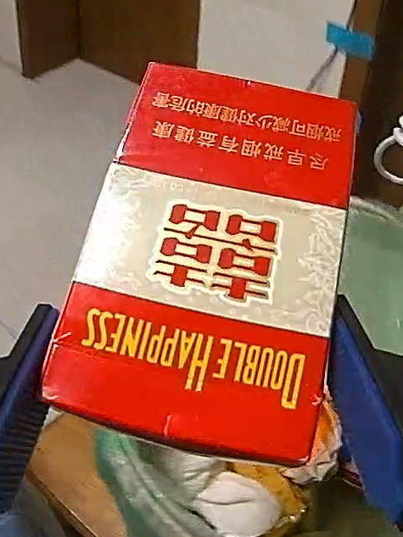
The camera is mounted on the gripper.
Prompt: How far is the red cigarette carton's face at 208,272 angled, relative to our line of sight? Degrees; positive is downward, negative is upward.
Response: -20

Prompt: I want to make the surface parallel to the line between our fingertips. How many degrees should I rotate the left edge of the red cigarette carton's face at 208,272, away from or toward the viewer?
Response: turn it 1° toward the viewer

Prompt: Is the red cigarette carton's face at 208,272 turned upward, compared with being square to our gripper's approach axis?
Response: yes

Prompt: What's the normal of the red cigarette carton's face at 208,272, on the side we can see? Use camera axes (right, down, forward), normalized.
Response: x=0.02, y=-0.35, z=-0.94

